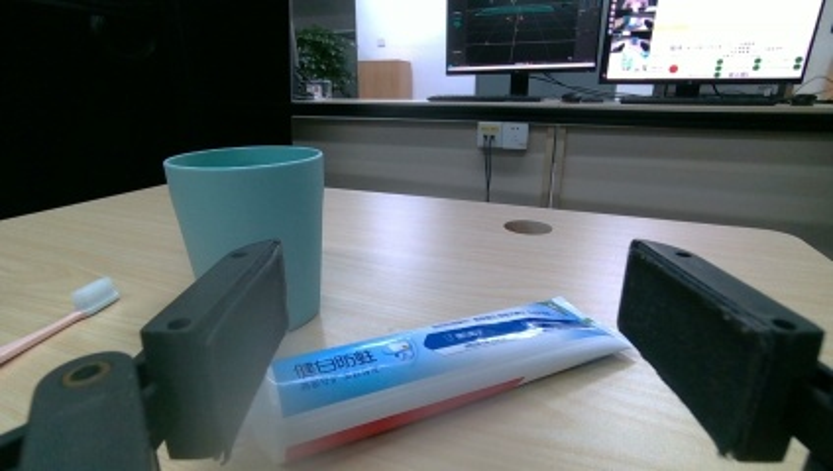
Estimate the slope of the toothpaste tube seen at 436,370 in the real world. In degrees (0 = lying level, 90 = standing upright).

3°.

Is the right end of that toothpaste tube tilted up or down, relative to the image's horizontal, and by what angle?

Up by 17°.

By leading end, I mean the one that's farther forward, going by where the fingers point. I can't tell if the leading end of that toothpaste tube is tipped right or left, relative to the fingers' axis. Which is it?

Right.

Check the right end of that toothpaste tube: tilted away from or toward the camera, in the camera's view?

Away from the camera.

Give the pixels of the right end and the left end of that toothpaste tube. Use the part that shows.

617,313 and 249,427

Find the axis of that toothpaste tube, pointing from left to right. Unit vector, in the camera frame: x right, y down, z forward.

x=0.86, y=-0.11, z=0.49

